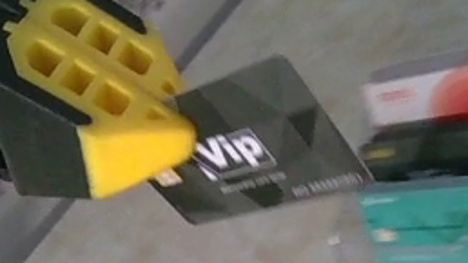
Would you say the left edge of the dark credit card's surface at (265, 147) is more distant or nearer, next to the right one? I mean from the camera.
More distant.

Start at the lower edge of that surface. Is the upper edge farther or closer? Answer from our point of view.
Closer.

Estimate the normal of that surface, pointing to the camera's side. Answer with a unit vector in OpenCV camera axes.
[-0.36, 0.65, -0.66]

